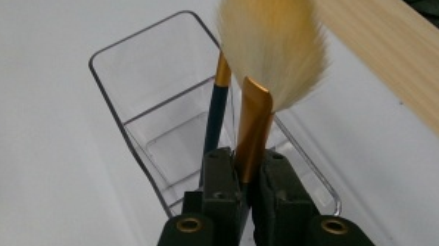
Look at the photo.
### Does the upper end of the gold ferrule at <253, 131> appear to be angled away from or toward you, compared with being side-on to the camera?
Toward.

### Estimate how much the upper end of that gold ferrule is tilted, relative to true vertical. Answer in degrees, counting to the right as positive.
5

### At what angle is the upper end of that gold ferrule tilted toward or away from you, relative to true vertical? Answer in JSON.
{"direction": "away", "degrees": 28}

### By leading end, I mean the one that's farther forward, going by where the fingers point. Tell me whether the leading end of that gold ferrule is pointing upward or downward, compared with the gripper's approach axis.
Down.

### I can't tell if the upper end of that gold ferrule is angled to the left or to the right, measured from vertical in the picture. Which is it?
Right.

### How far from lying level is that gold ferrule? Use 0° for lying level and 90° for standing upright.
61°.

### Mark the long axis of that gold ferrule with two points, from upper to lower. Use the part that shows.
<261, 78> and <245, 182>

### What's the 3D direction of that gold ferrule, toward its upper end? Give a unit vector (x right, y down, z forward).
x=0.06, y=-0.84, z=-0.55

